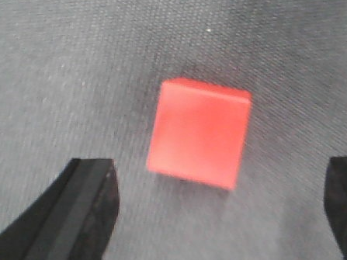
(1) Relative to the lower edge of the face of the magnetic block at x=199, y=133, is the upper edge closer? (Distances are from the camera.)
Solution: yes
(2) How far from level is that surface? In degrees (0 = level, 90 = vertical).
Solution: 1 deg
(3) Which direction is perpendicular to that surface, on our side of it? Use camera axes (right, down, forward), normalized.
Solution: [-0.16, 0.17, -0.97]
